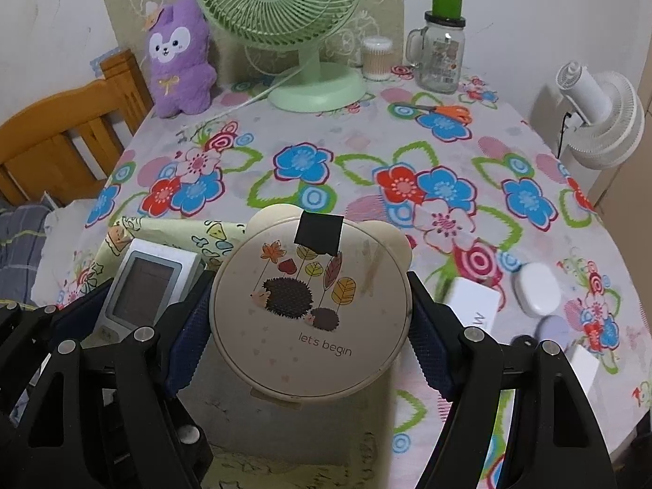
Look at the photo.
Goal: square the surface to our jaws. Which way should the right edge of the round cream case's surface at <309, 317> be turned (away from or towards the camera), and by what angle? Turn it 5° away from the camera
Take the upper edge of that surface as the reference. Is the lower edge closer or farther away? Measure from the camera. Closer
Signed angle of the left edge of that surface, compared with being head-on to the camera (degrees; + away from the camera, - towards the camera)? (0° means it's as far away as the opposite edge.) 5
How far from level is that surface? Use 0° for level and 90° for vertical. 3°
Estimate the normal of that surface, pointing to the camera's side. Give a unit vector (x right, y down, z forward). x=-0.04, y=-0.51, z=-0.86
